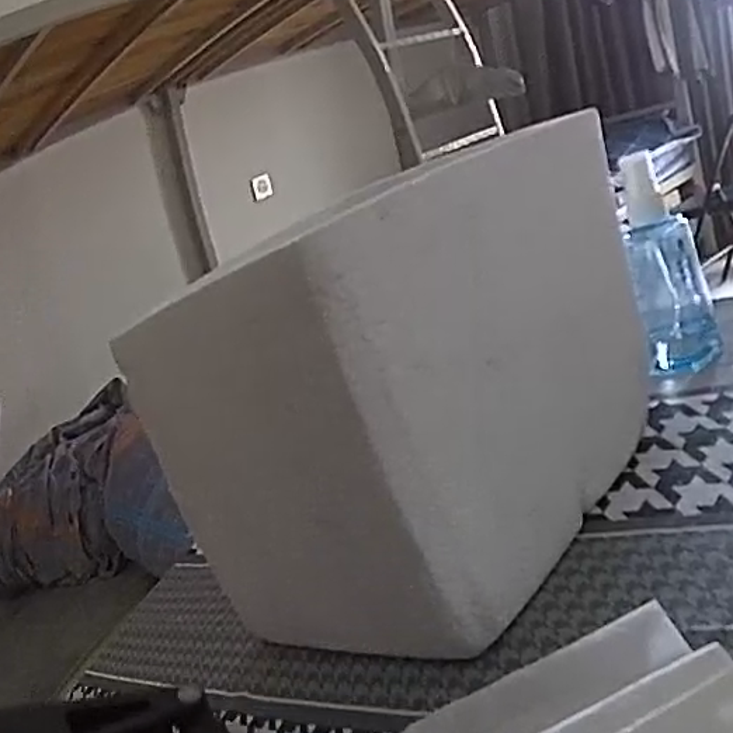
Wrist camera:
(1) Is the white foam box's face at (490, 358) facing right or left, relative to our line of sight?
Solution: Right
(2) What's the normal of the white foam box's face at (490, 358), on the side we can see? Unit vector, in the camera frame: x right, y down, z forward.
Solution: [0.65, -0.10, -0.75]
